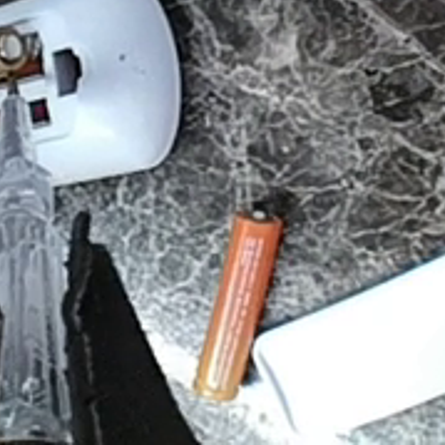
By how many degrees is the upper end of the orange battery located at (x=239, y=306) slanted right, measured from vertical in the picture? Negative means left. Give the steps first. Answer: Ends: upper (x=264, y=212); lower (x=211, y=399)
Result: 16
